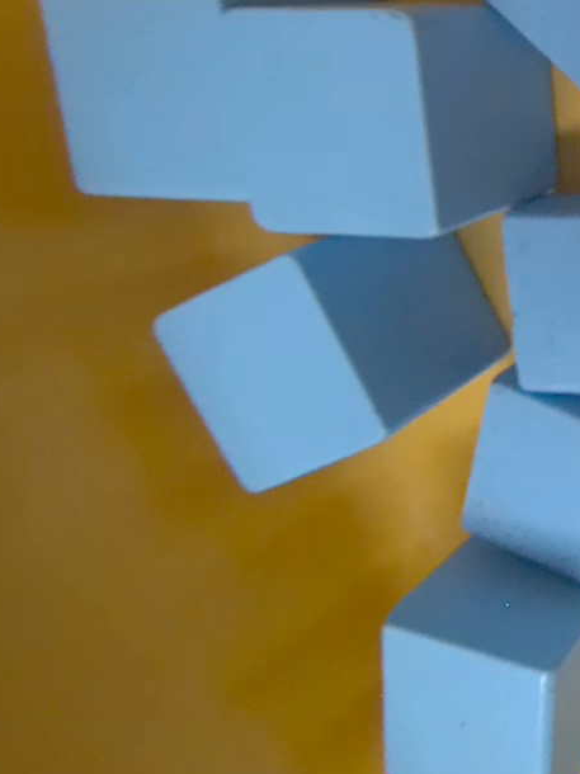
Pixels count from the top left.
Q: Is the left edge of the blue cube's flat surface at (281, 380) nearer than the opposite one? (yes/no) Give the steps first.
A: Normal (right, down, forward): x=-0.67, y=0.36, z=-0.65
Result: No
